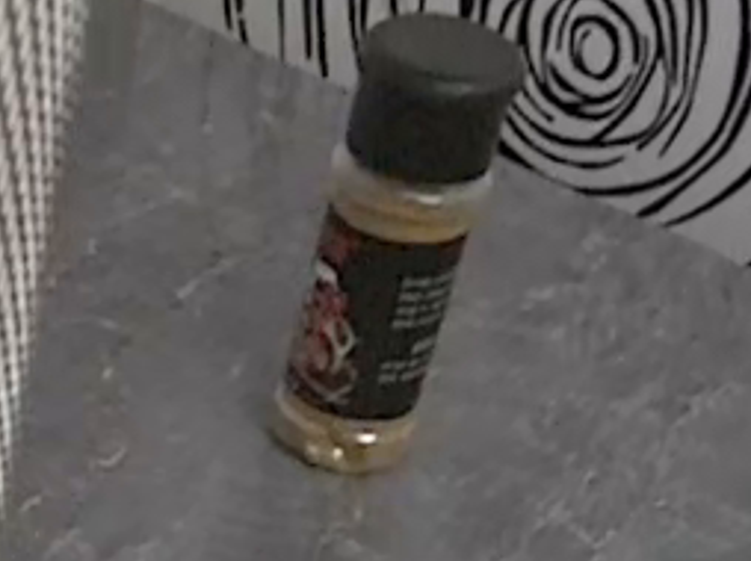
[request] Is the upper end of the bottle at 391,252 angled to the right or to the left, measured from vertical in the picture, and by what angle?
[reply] 16° to the right
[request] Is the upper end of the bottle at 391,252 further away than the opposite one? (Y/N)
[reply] N
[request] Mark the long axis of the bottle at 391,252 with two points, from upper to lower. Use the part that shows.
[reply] 459,17 and 327,471
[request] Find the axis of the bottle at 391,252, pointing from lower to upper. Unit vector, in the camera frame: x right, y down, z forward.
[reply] x=0.23, y=-0.86, z=-0.46
